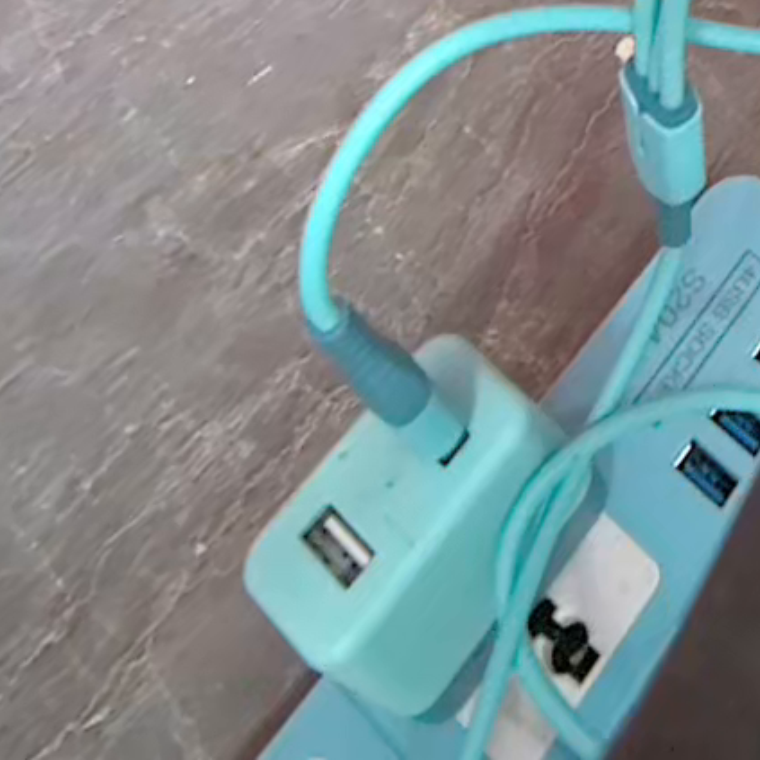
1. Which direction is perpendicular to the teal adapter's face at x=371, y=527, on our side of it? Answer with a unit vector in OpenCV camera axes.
(-0.42, -0.31, -0.86)
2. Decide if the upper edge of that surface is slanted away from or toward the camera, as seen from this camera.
Away from the camera.
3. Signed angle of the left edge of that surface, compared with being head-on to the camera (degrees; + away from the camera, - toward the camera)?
26
